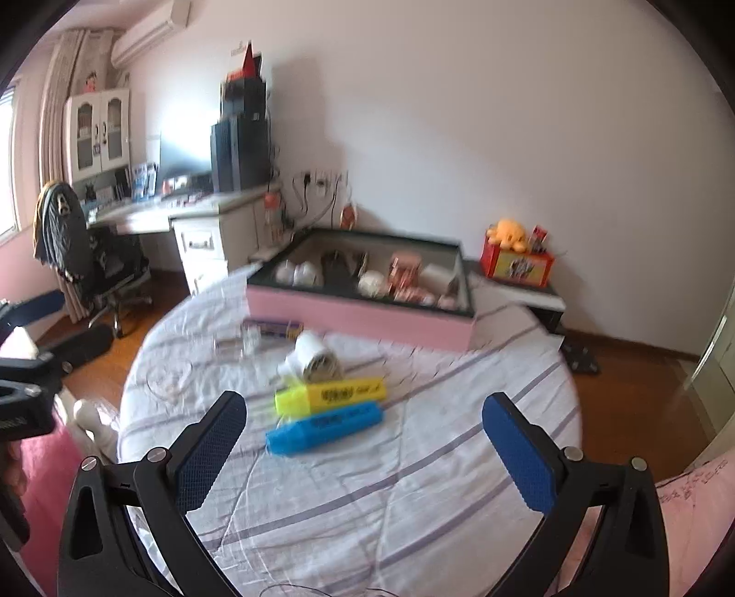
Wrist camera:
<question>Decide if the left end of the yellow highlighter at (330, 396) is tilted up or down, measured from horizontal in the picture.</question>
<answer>down</answer>
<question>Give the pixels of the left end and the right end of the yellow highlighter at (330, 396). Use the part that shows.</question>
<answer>(275, 406) and (384, 384)</answer>
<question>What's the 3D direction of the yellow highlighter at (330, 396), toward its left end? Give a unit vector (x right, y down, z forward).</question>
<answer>(-0.94, 0.13, -0.31)</answer>
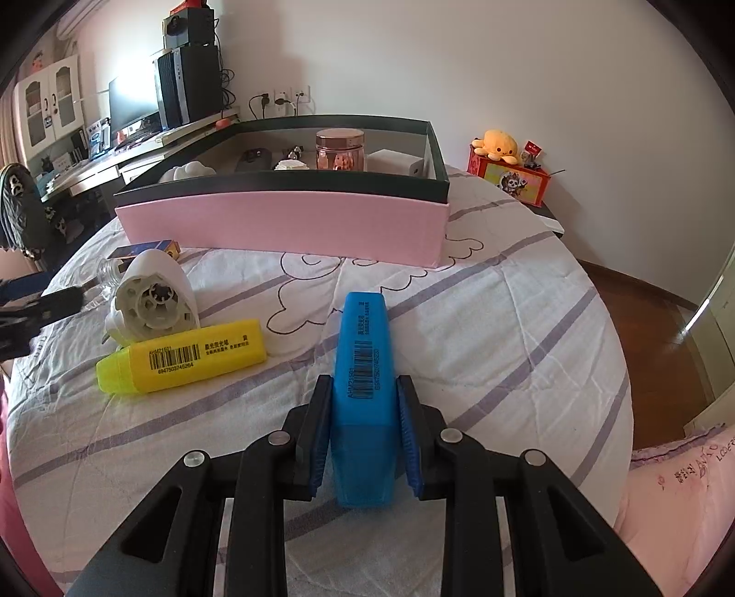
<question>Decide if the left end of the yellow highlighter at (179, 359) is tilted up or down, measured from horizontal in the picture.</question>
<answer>down</answer>
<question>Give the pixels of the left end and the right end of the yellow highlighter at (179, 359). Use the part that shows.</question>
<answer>(97, 383) and (263, 336)</answer>
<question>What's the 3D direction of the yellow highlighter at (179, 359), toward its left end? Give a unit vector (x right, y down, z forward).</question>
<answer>(-0.92, 0.24, -0.32)</answer>
